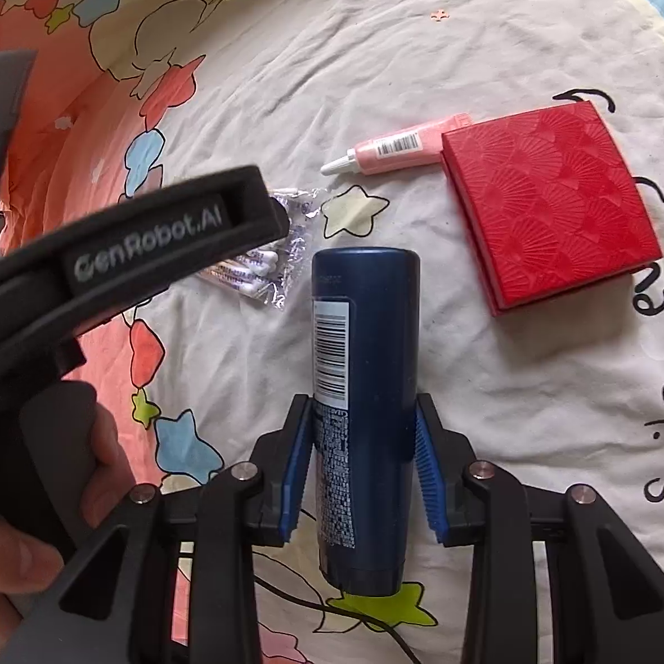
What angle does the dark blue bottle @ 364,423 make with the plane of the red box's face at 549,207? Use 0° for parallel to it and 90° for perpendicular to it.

3 degrees

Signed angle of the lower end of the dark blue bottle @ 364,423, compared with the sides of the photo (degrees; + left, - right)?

1

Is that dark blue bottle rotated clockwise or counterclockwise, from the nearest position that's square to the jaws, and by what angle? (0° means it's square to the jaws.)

0 degrees

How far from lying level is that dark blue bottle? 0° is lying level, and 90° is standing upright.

3 degrees

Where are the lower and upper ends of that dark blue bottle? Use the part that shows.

362,596 and 366,247

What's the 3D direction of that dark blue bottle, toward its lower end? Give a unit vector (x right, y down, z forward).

x=0.00, y=1.00, z=0.07

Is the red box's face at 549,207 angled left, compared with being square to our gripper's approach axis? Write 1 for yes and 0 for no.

1

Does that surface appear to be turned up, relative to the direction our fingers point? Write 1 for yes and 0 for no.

1

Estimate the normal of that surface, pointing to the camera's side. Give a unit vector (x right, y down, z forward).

x=-0.38, y=0.01, z=-0.92

